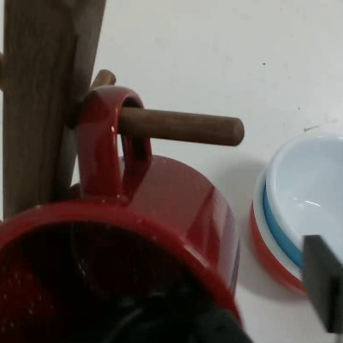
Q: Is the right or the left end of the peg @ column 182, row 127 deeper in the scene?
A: the left end
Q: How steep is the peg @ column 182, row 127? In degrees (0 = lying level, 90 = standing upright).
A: 29°
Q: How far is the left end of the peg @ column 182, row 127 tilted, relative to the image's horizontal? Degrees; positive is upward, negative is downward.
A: 6
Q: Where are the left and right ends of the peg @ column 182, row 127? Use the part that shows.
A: column 119, row 120 and column 244, row 133
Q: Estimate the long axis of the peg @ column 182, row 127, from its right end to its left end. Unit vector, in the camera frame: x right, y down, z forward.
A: (-0.92, -0.13, 0.36)
